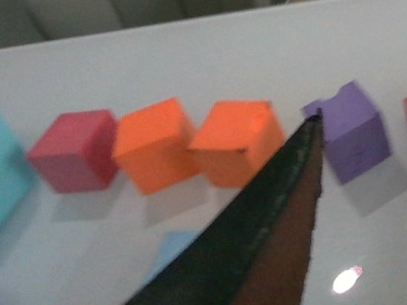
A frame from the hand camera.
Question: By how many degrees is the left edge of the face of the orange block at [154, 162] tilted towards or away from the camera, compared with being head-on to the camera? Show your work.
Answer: Normal (right, down, forward): x=0.08, y=0.68, z=-0.73
Result: 1 deg towards

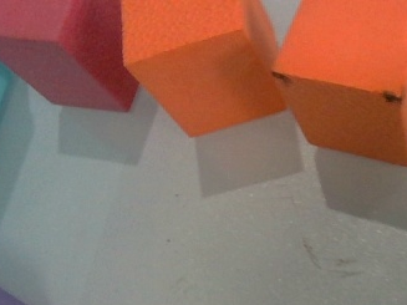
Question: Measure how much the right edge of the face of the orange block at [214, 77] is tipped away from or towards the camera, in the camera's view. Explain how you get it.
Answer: Normal (right, down, forward): x=0.06, y=0.82, z=-0.56
Result: 5 deg away

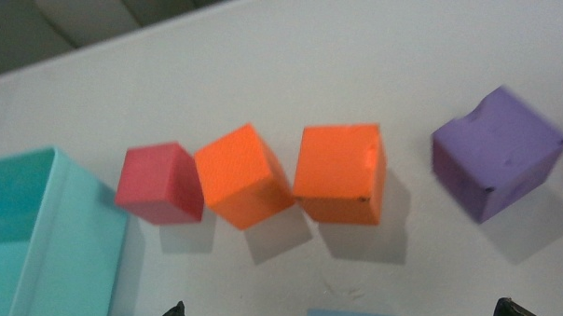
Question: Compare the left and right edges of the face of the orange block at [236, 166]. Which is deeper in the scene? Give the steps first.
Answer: Normal (right, down, forward): x=-0.33, y=-0.48, z=-0.81
Result: left

